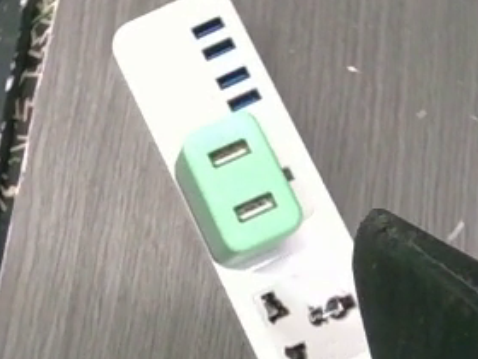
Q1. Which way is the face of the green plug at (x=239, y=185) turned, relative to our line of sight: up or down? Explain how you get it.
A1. Normal (right, down, forward): (0.07, -0.17, -0.98)
Result: Up

